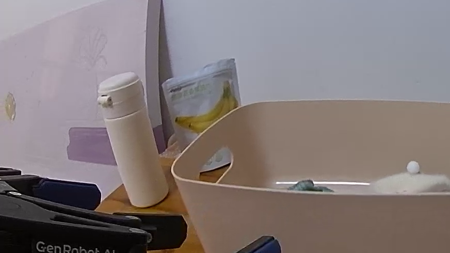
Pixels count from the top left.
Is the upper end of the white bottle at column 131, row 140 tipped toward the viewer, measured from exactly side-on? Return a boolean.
True

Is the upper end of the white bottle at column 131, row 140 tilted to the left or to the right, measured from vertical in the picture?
Left

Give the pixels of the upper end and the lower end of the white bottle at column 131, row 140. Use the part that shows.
column 115, row 75 and column 153, row 204

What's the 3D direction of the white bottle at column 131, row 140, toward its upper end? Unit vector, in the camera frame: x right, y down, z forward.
x=-0.19, y=-0.91, z=-0.37

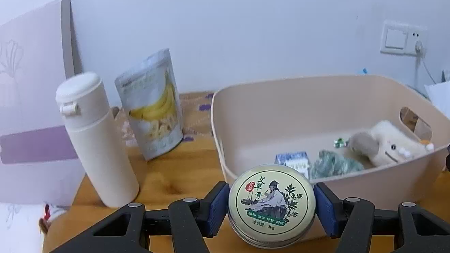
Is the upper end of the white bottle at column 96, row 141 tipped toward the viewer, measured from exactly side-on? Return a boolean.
True

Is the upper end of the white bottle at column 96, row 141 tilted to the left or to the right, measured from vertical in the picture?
Left

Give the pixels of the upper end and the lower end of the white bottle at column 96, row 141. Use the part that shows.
column 75, row 75 and column 126, row 204

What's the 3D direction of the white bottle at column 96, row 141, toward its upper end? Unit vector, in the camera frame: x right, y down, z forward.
x=-0.06, y=-0.82, z=-0.56

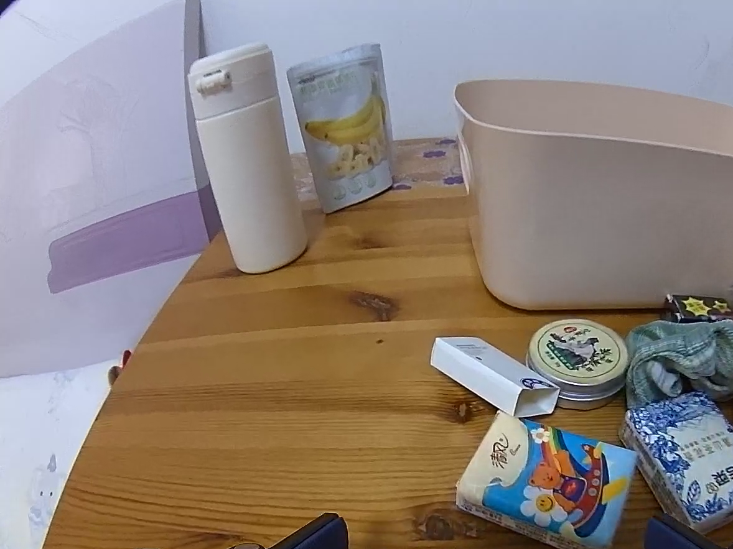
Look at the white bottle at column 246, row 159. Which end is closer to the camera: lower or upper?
Upper

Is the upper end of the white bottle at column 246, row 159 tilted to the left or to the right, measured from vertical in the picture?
Left

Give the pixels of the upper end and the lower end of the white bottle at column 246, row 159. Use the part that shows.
column 234, row 48 and column 268, row 270

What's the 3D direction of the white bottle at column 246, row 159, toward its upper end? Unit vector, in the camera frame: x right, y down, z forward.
x=-0.10, y=-0.84, z=-0.53

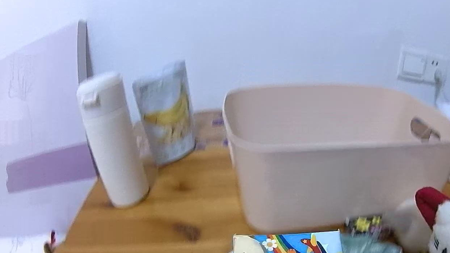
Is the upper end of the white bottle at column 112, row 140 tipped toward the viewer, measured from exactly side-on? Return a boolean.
True

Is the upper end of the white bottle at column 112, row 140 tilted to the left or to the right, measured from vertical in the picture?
Left

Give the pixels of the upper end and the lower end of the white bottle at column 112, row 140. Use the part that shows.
column 96, row 75 and column 134, row 204

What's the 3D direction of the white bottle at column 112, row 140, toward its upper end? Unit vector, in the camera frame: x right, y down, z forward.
x=-0.08, y=-0.90, z=-0.43

